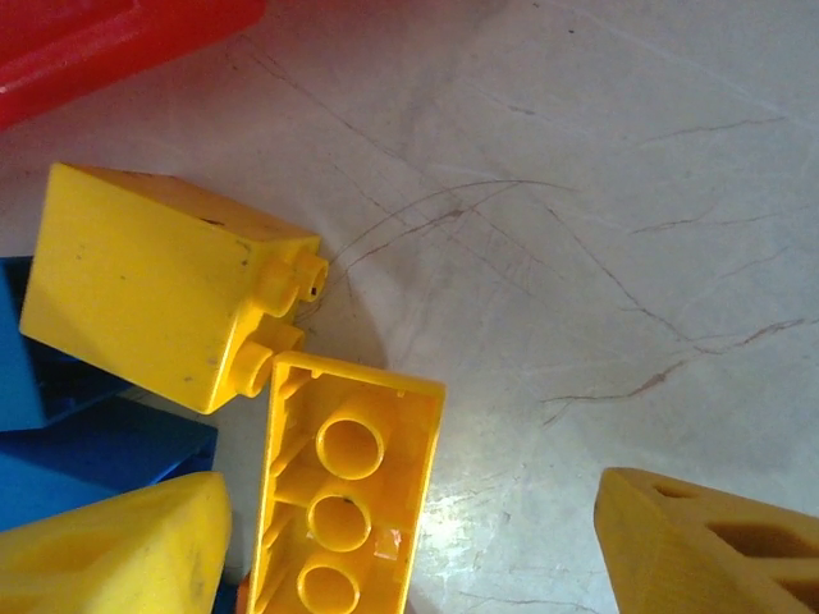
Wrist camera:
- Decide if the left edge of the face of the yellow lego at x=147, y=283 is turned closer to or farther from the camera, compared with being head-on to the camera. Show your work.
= Normal (right, down, forward): x=-0.14, y=0.17, z=-0.97
Result: farther
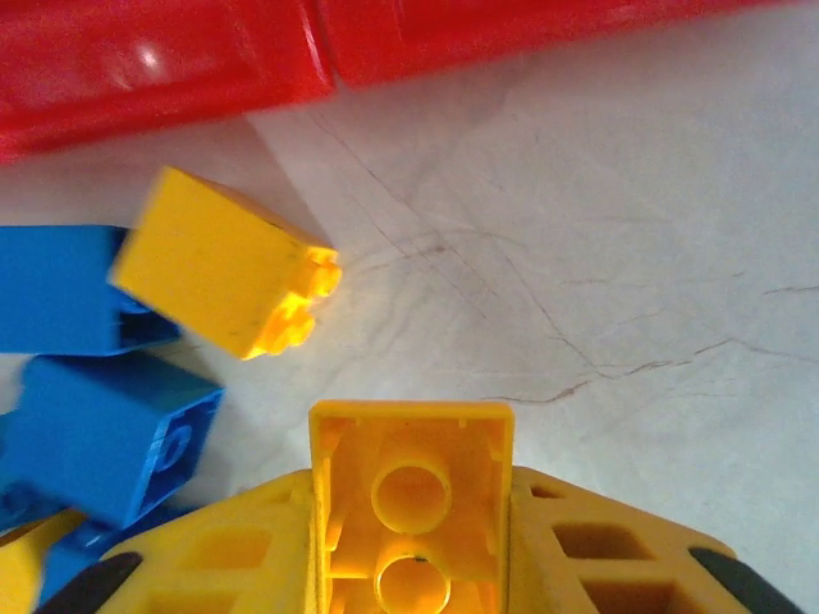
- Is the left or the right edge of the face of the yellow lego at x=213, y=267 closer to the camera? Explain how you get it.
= Normal (right, down, forward): x=-0.10, y=0.07, z=-0.99
Result: right
